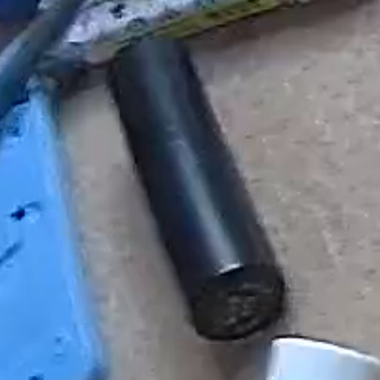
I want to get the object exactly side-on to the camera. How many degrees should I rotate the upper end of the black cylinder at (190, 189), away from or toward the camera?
turn it toward the camera by 38 degrees
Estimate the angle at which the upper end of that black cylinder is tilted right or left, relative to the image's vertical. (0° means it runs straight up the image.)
left by 20 degrees
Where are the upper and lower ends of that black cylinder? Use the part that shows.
(140, 38) and (249, 336)
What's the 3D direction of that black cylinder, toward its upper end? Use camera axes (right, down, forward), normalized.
[-0.29, -0.74, 0.61]
